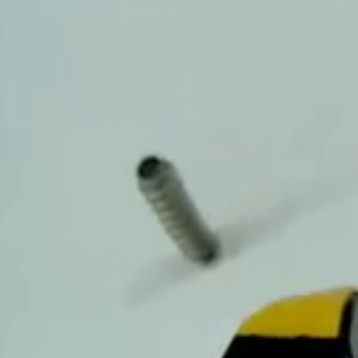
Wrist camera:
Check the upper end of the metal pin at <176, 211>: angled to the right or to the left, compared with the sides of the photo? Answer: to the left
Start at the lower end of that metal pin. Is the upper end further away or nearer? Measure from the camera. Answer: nearer
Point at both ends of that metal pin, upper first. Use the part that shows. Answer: <145, 158> and <209, 263>
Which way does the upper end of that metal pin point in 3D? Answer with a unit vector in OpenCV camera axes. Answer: (-0.33, -0.59, -0.74)
